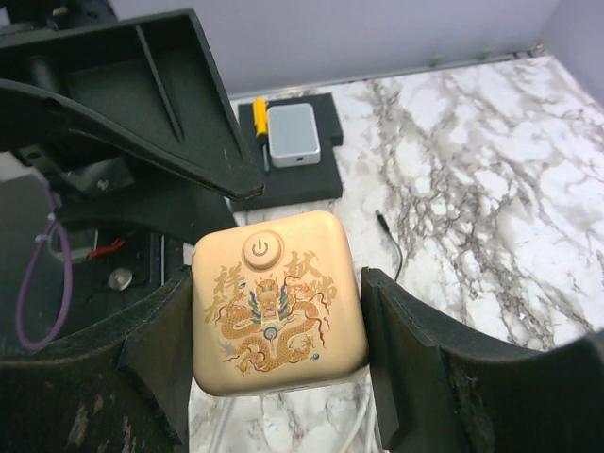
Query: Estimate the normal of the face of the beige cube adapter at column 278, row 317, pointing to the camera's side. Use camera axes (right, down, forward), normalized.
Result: [-0.16, -0.38, -0.91]
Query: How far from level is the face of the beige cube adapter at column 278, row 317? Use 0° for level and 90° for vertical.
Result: 12 degrees.
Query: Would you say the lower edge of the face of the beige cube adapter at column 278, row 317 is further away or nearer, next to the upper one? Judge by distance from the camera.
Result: Nearer.
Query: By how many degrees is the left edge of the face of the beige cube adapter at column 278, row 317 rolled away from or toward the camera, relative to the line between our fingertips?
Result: Away from the camera by 8 degrees.
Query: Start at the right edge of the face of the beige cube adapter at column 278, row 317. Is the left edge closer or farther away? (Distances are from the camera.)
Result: Farther away.
